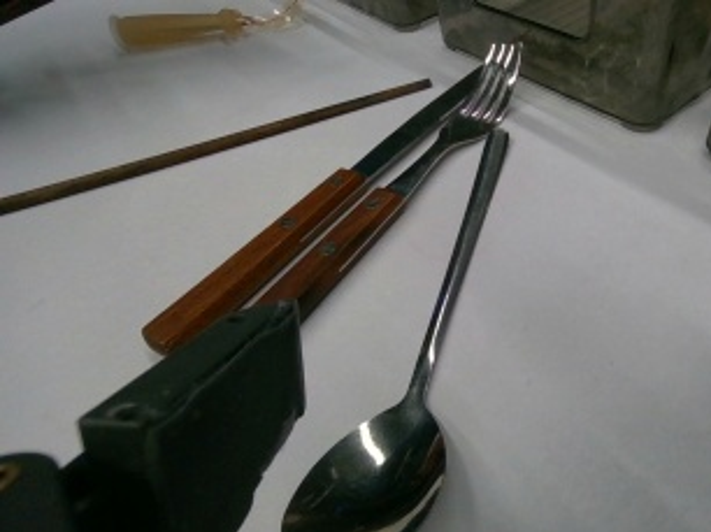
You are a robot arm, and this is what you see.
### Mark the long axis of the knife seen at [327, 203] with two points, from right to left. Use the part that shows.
[482, 72] and [155, 350]

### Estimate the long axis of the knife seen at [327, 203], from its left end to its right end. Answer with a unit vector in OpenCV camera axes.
(0.63, -0.65, 0.43)

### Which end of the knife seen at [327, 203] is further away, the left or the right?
Right.

